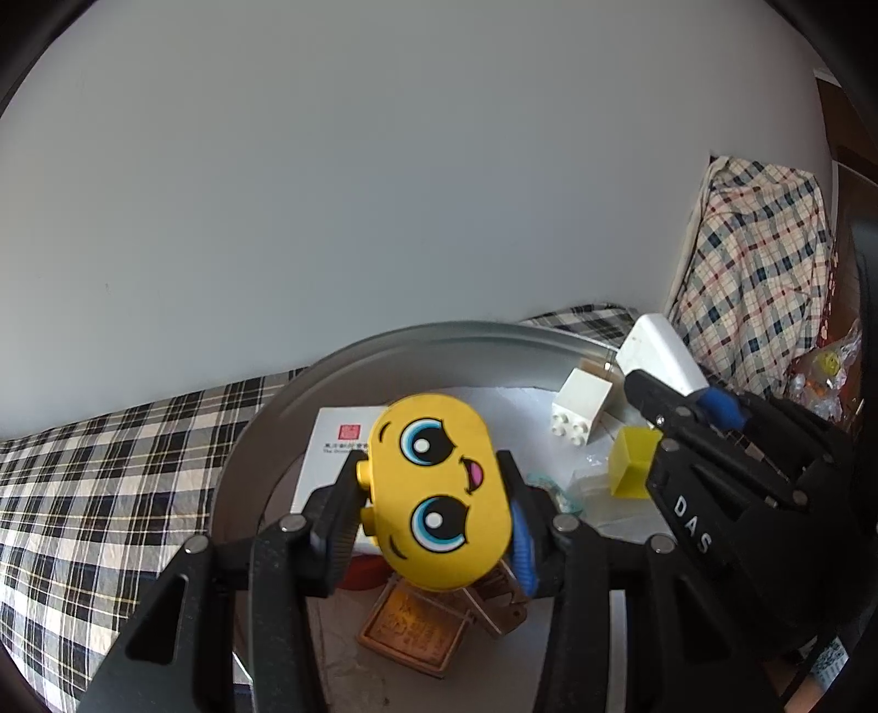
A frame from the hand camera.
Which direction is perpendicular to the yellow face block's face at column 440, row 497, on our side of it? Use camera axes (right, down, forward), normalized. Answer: (0.01, -0.66, -0.75)
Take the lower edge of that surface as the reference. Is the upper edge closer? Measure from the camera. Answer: No.
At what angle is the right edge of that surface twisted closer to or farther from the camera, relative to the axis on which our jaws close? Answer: 1° closer.
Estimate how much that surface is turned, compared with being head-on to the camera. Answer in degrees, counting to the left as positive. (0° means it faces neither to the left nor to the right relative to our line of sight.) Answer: -1
